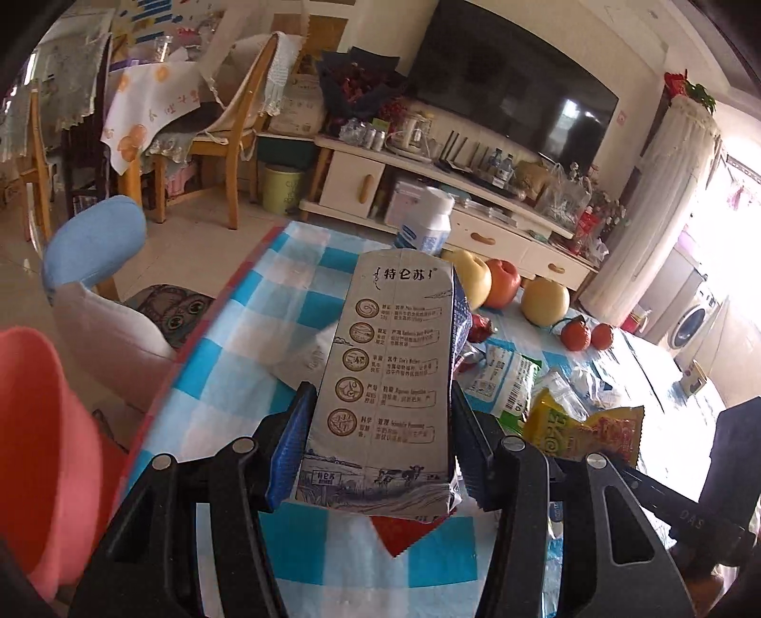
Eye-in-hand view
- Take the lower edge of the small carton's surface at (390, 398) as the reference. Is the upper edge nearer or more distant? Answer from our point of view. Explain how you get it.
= Normal (right, down, forward): x=-0.06, y=-0.62, z=-0.78
Result: More distant.
